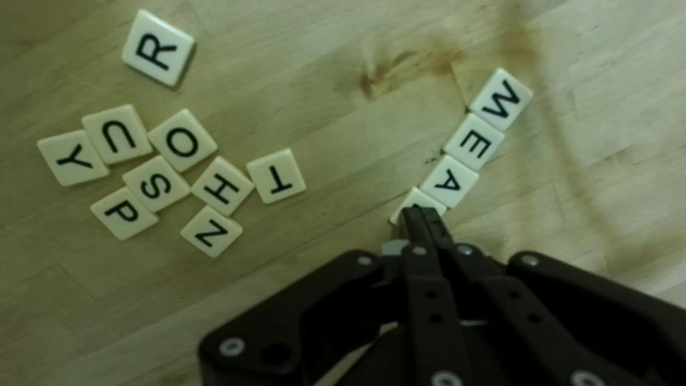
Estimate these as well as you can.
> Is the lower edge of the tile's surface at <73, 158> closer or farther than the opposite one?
Farther.
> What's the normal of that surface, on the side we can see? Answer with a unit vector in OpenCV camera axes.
[0.08, 0.41, -0.91]
